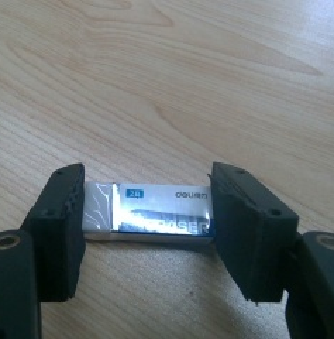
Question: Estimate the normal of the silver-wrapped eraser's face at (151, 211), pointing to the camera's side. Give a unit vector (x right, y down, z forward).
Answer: x=0.08, y=-0.32, z=-0.94

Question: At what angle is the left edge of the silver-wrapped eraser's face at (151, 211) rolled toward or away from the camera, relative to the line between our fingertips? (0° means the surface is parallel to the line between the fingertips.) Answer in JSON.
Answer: {"direction": "away", "degrees": 4}

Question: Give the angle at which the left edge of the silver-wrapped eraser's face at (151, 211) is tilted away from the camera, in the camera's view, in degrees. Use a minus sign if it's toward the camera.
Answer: -2

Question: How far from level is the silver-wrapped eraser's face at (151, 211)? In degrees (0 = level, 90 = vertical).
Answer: 6°

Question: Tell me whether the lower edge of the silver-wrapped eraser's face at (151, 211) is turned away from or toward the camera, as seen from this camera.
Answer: toward

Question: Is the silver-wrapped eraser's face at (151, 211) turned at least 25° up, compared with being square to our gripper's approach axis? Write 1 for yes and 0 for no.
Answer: 1

